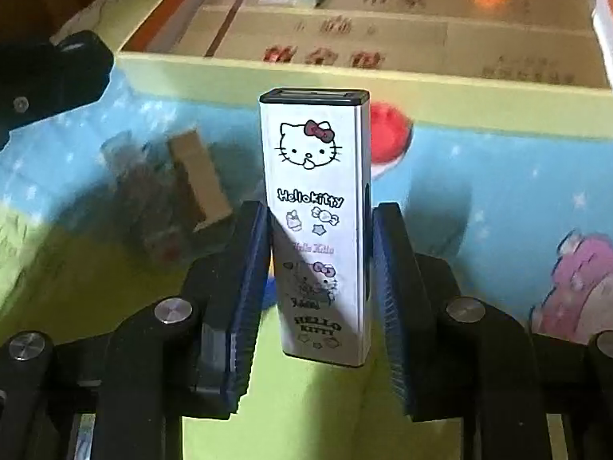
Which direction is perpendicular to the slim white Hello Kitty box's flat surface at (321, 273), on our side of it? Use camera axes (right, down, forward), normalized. [-0.31, 0.29, -0.90]
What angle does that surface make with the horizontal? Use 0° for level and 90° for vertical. 50 deg
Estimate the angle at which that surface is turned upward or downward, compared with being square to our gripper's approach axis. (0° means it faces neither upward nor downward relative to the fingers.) 13 deg up
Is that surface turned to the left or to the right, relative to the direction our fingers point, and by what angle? 17 deg left
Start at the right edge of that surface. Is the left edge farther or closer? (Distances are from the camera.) Farther
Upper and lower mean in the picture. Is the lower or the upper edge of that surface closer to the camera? Upper
